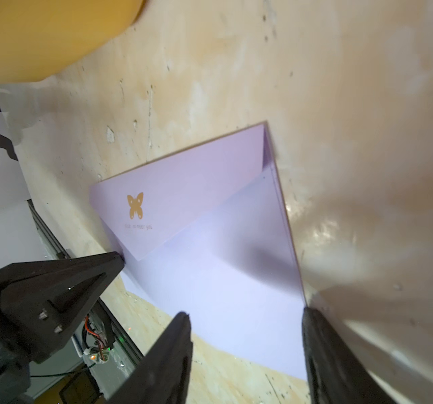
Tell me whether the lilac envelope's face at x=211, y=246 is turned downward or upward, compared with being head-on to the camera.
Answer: Downward
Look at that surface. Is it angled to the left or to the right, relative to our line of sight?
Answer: To the left
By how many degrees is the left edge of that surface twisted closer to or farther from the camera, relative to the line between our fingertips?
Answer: 37° farther from the camera
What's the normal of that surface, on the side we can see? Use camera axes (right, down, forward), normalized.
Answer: x=-0.70, y=0.33, z=-0.64
